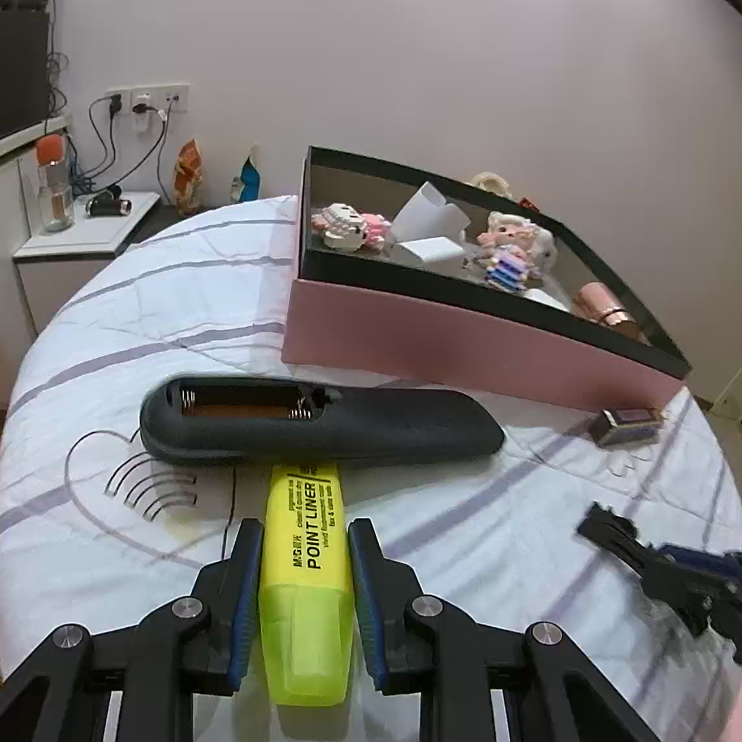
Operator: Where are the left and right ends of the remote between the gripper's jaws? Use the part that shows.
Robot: (139, 413) and (505, 436)
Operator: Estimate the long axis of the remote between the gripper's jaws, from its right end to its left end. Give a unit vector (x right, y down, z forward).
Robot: (-0.90, -0.10, -0.41)
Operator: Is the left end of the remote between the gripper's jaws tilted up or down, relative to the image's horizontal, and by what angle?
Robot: Up by 4 deg
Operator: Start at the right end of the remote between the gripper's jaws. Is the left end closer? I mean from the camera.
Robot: Yes
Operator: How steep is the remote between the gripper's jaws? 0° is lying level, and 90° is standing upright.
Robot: 5 deg
